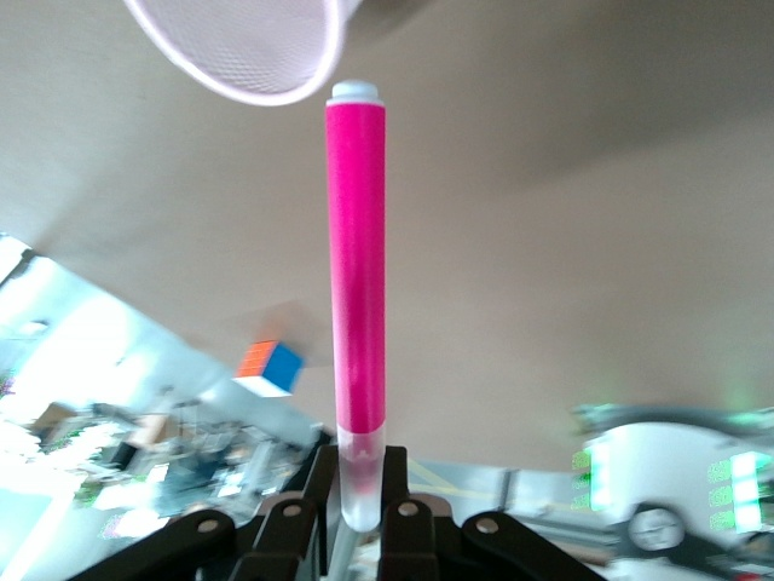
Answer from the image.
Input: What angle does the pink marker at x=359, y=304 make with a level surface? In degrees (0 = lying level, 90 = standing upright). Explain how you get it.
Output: Ends: lower x=364, y=530; upper x=354, y=81
Axis, upper to lower (right, down, forward): [-0.01, 0.89, 0.45]
Up: [-0.29, 0.81, -0.52]
Result: 29 degrees
